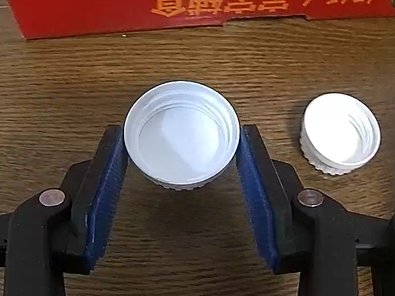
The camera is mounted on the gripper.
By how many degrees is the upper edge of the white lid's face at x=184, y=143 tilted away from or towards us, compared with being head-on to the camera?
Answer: 25 degrees away
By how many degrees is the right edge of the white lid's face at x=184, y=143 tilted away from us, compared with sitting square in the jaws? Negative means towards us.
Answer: 1
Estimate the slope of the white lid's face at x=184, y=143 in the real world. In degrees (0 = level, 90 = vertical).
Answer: 3 degrees
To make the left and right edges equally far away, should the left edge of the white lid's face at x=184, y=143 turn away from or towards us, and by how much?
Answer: turn it 3 degrees away from us
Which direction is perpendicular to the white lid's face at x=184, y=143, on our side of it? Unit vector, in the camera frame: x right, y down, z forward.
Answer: x=0.08, y=-0.41, z=-0.91
